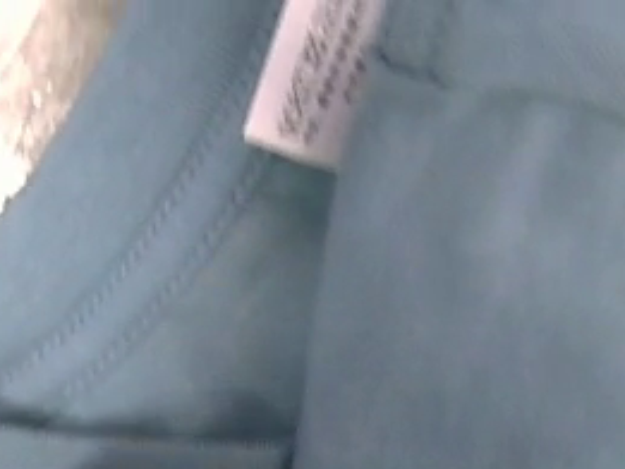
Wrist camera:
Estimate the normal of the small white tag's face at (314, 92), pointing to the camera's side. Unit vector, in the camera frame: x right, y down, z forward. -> x=0.13, y=0.26, z=-0.96
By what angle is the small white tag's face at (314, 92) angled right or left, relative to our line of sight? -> Right by 8°.
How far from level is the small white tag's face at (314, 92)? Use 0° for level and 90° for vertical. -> 3°.
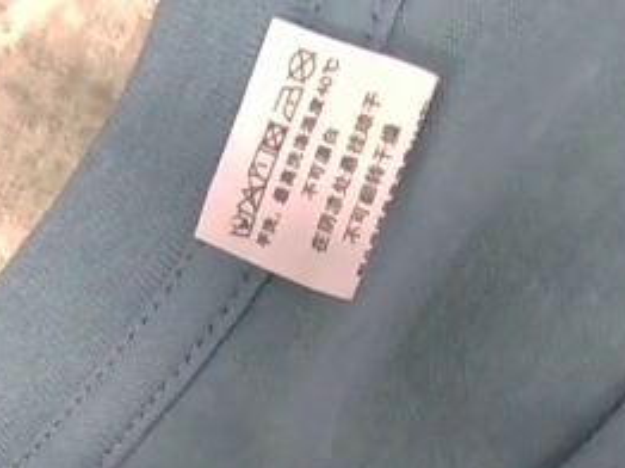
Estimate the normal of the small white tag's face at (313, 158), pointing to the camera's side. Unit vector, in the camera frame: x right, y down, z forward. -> x=0.01, y=0.08, z=-1.00
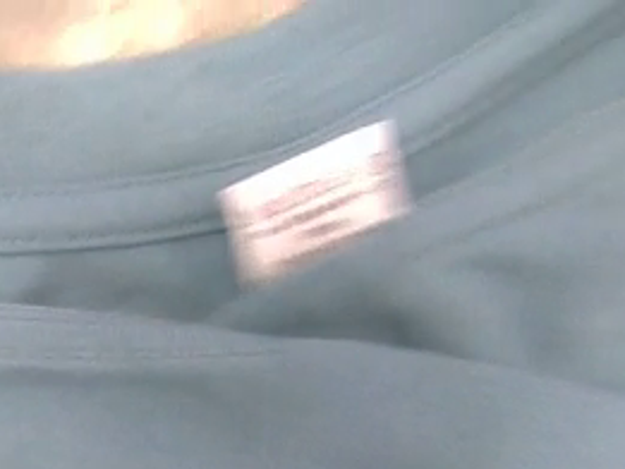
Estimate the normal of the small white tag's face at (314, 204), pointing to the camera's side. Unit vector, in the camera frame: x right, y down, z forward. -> x=0.27, y=-0.05, z=-0.96
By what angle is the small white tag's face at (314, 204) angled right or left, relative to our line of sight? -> Right by 16°.
